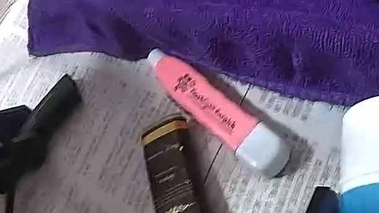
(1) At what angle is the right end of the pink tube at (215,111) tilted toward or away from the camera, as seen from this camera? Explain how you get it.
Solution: Ends: right (284,166); left (149,53)
Axis, left to right (right, down, forward): [0.56, 0.48, -0.67]
Result: toward by 41 degrees
